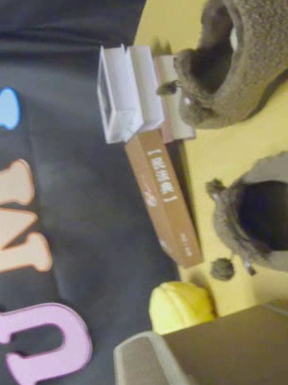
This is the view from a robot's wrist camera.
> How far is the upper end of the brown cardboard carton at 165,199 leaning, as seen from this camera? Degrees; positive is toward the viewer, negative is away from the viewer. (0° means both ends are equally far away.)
7
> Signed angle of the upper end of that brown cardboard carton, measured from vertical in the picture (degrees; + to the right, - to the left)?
-19
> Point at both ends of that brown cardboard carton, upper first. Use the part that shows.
140,132 and 188,267
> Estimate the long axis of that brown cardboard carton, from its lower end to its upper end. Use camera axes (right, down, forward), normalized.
x=-0.31, y=-0.95, z=-0.08
